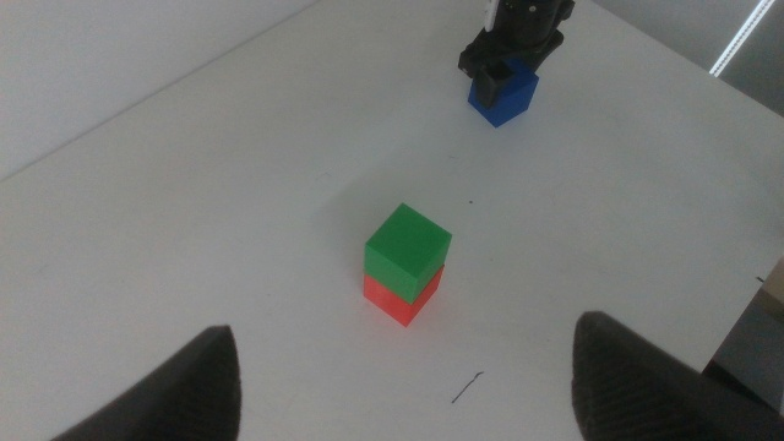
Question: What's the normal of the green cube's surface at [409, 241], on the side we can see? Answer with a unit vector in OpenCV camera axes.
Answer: (0.02, -0.44, -0.90)

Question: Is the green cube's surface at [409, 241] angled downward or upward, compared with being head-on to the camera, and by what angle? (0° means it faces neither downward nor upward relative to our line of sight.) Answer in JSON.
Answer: {"direction": "up", "degrees": 24}

